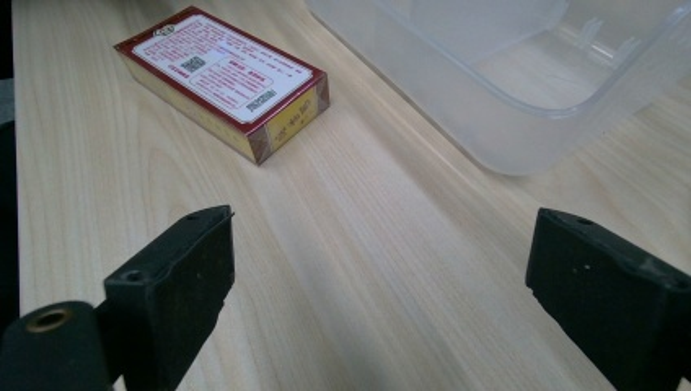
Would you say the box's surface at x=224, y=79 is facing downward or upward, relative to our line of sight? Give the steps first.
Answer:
Normal (right, down, forward): x=-0.04, y=-0.55, z=-0.83
Result: Up
